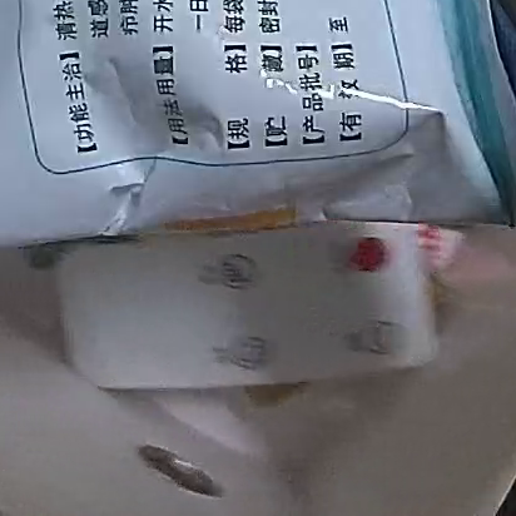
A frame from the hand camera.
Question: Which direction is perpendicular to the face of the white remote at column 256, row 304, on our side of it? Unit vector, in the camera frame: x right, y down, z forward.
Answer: [-0.15, 0.23, -0.96]

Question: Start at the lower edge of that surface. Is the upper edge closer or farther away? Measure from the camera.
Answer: Closer

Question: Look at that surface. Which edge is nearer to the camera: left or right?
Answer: Right

